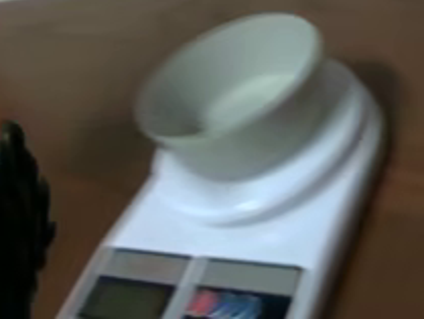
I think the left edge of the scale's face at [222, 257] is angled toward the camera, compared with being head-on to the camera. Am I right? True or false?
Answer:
false
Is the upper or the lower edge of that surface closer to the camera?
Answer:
the lower edge
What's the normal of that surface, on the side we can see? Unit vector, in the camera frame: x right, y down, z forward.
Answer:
(-0.48, -0.64, -0.60)
